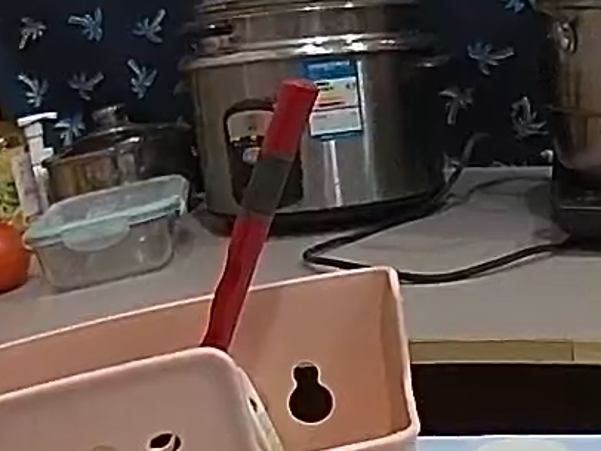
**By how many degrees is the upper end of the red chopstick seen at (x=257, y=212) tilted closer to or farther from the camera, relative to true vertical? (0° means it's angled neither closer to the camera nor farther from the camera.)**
4° closer

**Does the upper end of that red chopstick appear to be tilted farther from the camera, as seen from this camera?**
nope

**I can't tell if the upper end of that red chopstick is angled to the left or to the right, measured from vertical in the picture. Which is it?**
right

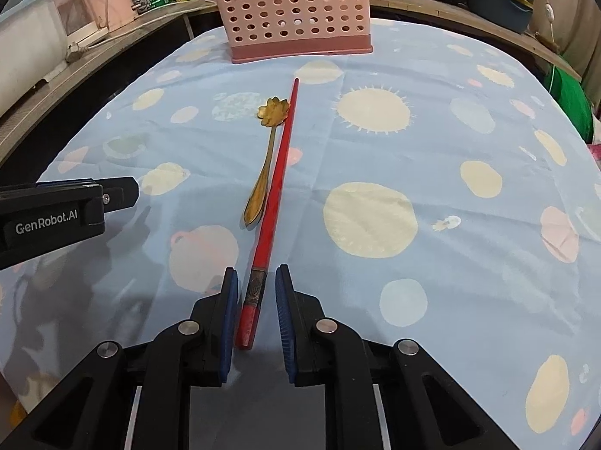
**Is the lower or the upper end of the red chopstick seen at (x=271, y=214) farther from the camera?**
upper

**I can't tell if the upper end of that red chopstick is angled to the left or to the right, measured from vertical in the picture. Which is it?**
right

